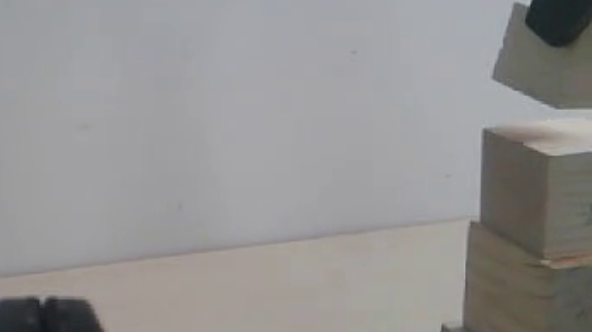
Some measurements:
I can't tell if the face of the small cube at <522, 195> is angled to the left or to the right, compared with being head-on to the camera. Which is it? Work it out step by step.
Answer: Normal (right, down, forward): [-0.93, 0.12, -0.36]
Result: Left.
